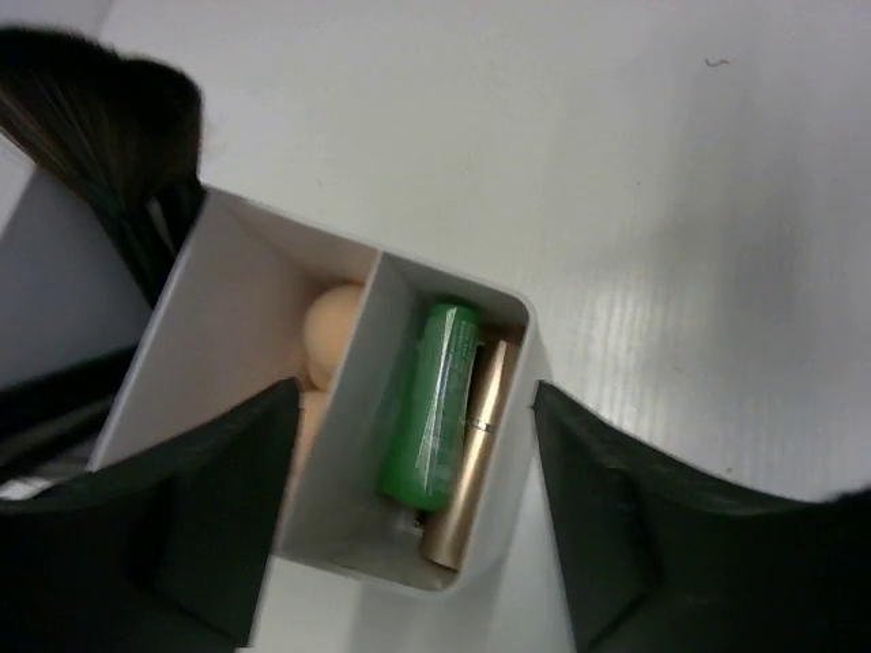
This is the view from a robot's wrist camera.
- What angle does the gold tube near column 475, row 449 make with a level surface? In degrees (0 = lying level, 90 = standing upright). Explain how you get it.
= Ends: upper column 503, row 340; lower column 444, row 566
Axis, lower to upper (right, down, forward): [0.27, -0.93, 0.25]
Up: [-0.29, -0.30, -0.91]
Result: 2°
